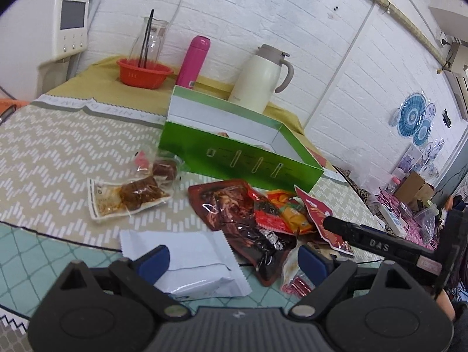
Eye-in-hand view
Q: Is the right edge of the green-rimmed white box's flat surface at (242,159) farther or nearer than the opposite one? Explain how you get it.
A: Normal (right, down, forward): [0.17, 0.61, -0.77]
Result: Farther
